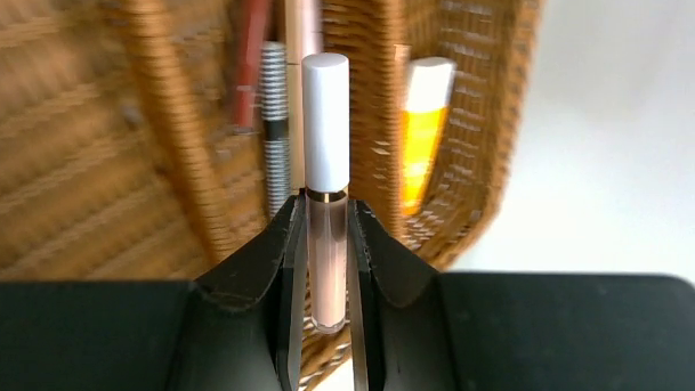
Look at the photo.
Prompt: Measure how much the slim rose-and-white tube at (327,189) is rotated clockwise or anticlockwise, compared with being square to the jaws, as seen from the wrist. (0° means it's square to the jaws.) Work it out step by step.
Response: Ends: upper (326,54); lower (328,333)
Axis, lower to upper (right, down, forward): x=0.02, y=-0.85, z=-0.52
Fingers: x=-0.02, y=-0.83, z=0.56
Result: 1° clockwise.

